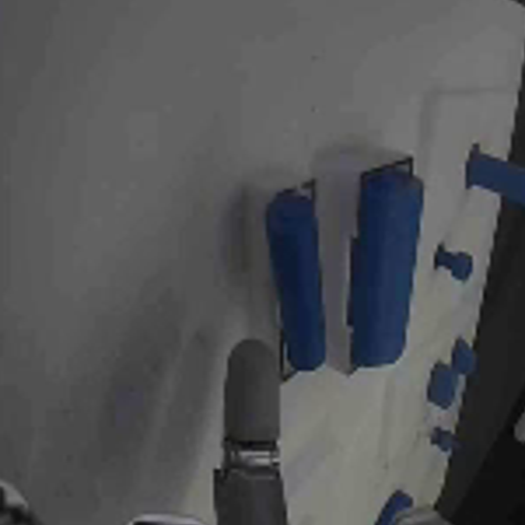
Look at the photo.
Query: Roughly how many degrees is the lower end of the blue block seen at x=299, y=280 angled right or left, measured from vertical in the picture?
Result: 6 degrees right.
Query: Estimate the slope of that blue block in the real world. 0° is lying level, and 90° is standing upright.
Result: 5 degrees.
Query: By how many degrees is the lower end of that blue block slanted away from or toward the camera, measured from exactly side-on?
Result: 39 degrees away.
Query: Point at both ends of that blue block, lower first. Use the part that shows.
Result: x=308, y=370 and x=291, y=190
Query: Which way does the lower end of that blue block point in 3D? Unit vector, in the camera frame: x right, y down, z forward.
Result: [0.15, 0.80, 0.58]
